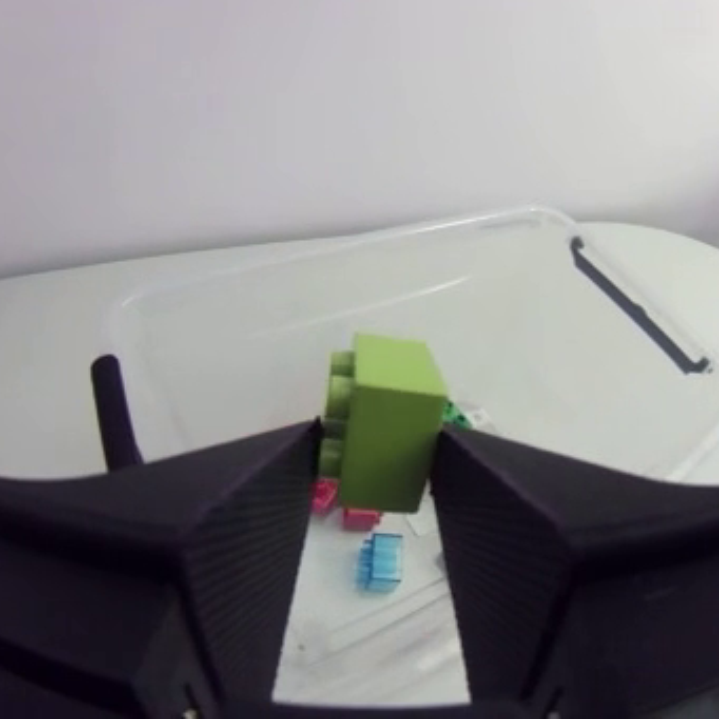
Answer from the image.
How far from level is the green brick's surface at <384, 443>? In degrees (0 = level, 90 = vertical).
59 degrees

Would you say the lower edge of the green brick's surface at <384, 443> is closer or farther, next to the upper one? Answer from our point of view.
farther

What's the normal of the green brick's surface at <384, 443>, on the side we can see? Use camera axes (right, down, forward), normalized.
[0.04, 0.33, -0.94]

